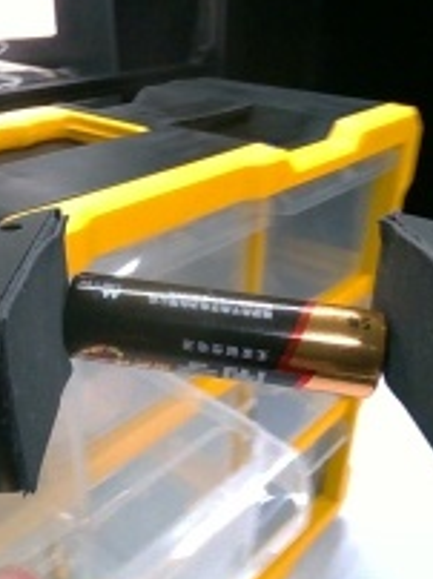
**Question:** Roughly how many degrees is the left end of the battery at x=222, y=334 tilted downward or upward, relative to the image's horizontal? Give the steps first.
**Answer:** Ends: left x=65, y=312; right x=385, y=356
Result: 8° up

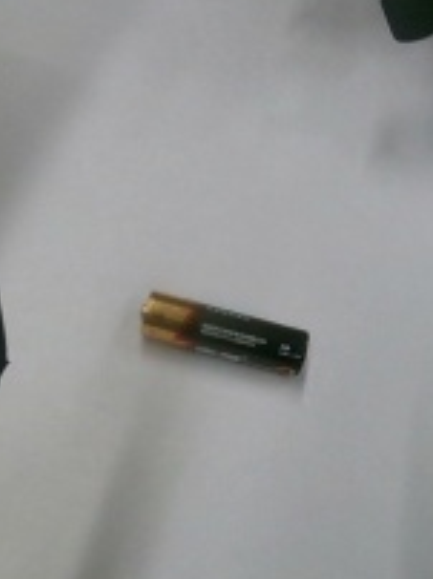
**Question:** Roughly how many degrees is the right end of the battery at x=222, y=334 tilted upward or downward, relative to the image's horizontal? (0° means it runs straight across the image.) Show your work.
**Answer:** Ends: right x=306, y=356; left x=139, y=313
Result: 15° down

